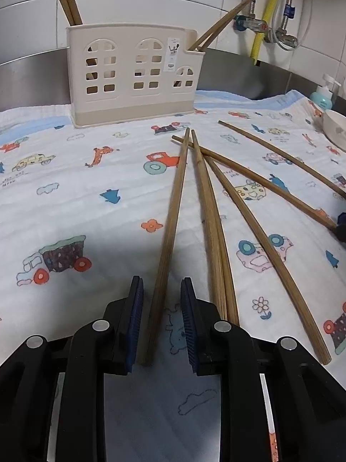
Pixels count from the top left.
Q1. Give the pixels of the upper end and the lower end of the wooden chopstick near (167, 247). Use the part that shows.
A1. (187, 128) and (145, 365)

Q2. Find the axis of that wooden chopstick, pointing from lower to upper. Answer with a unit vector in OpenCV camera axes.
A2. x=0.12, y=-0.76, z=0.64

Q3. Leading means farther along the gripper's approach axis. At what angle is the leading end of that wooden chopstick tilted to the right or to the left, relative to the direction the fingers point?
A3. To the right by 11 degrees.

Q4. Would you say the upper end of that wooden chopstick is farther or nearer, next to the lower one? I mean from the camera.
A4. Farther.

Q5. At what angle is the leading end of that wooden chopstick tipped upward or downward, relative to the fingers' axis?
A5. Upward by 35 degrees.

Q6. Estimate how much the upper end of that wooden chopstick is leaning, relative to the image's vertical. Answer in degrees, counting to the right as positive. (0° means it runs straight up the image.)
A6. 10

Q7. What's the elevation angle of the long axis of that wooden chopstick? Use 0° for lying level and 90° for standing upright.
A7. 0 degrees.

